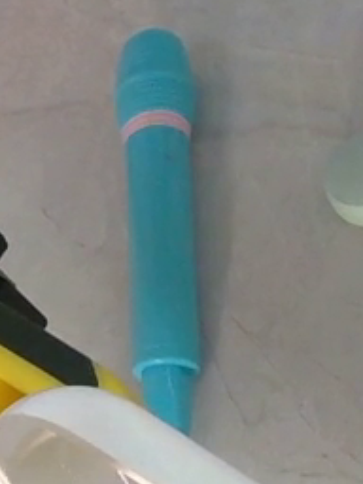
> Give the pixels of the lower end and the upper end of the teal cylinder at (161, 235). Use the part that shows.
(167, 432) and (155, 28)
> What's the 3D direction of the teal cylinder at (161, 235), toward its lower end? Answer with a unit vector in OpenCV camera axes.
[0.04, 0.88, -0.48]
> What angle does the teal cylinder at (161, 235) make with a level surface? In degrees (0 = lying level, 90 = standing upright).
4 degrees
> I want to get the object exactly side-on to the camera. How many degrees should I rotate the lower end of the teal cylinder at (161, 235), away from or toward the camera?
turn it away from the camera by 31 degrees
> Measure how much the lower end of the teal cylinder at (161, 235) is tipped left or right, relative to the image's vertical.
right by 2 degrees
